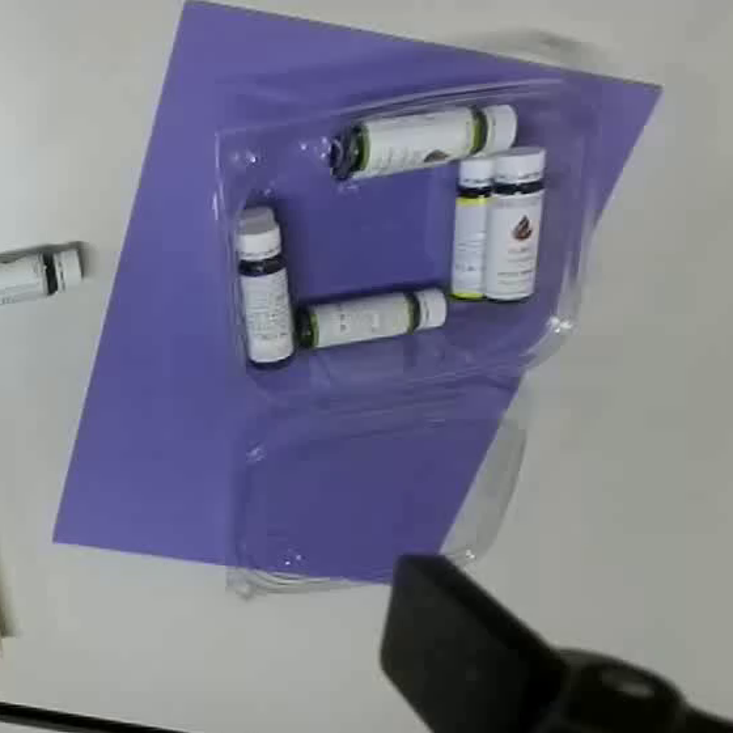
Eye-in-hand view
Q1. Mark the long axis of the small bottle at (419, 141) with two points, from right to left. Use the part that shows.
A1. (516, 123) and (329, 158)

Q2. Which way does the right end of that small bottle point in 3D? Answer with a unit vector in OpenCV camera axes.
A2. [0.93, -0.15, 0.32]

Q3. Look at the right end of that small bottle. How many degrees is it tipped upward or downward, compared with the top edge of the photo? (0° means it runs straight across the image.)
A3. 11° up

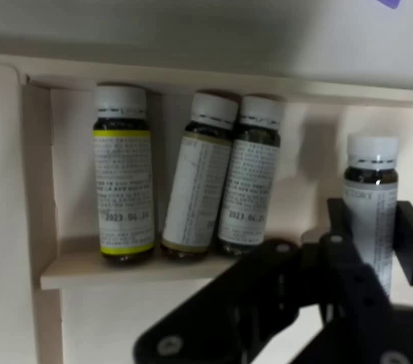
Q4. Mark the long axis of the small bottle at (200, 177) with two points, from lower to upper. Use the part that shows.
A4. (184, 259) and (215, 95)

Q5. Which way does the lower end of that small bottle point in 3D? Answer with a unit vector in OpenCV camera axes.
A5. [-0.18, 0.98, 0.09]

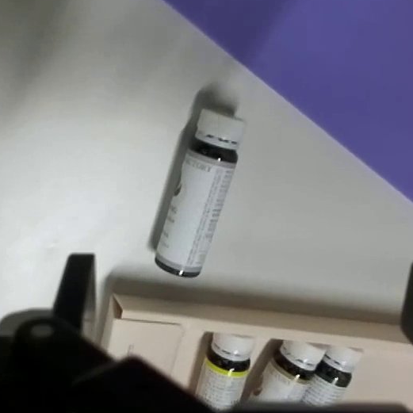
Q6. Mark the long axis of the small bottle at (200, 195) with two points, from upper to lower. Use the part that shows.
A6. (226, 114) and (175, 274)

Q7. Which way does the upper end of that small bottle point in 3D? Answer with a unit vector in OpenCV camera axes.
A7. [0.30, -0.94, -0.18]

